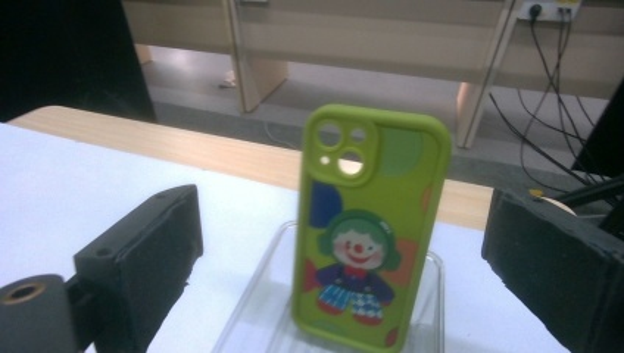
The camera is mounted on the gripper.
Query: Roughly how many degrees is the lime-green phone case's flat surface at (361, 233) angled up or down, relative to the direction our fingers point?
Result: 1 deg down
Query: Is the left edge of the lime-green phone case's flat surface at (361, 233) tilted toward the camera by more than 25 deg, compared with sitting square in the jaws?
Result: no
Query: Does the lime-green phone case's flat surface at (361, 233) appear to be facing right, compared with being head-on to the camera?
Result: no
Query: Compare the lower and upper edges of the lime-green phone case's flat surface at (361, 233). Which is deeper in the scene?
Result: lower
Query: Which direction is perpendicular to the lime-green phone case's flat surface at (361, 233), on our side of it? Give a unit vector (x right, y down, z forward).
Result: (-0.28, 0.30, -0.91)
